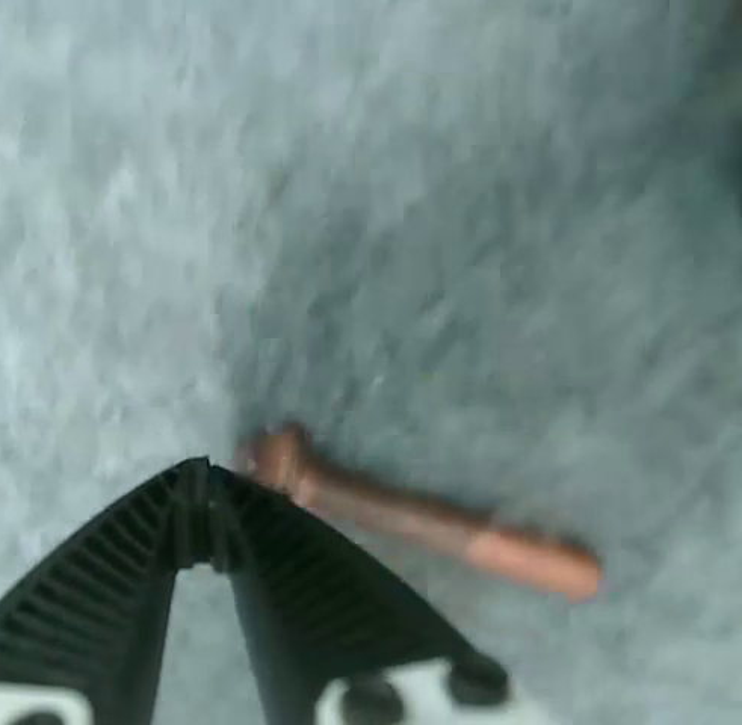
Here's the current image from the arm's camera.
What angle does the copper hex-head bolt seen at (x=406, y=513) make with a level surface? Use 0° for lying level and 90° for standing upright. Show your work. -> Ends: left (x=241, y=448); right (x=598, y=588)
Axis, right to left (right, down, forward): (-0.91, -0.37, -0.17)
Up: (0.05, 0.53, -0.85)
Result: 5°
